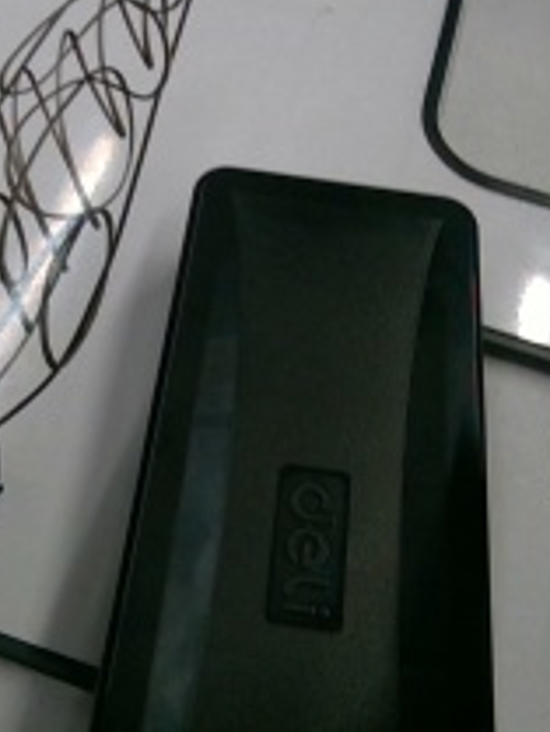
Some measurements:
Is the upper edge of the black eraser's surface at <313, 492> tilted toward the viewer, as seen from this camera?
No
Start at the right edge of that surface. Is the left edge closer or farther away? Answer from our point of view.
Closer
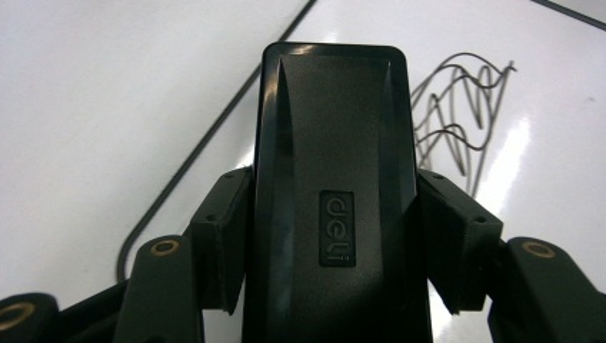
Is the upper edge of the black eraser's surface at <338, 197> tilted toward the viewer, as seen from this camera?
No
